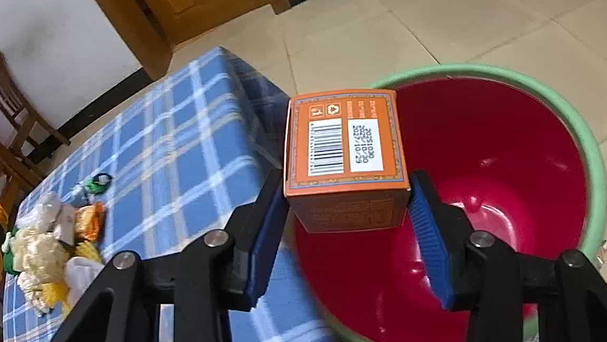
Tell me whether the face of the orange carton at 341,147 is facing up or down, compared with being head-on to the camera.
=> Up
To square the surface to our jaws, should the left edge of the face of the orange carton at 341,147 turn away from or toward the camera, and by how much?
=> Turn it toward the camera by 2°
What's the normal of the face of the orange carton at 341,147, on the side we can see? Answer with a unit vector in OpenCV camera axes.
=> [-0.15, -0.42, -0.90]
